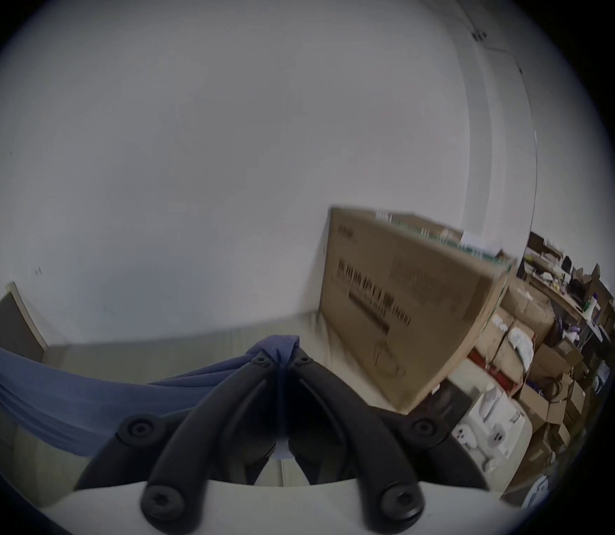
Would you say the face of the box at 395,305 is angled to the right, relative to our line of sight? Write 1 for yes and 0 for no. 0
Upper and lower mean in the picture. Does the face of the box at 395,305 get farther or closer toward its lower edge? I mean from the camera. Farther.
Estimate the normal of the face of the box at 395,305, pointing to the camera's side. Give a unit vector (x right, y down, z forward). (-0.90, 0.11, -0.43)
